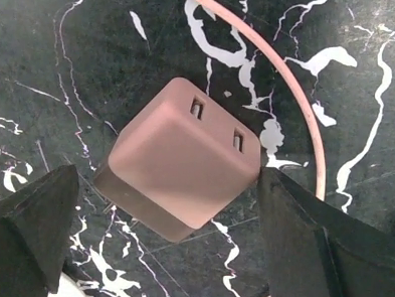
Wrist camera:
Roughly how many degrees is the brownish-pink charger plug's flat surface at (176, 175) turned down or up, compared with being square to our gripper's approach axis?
19° up
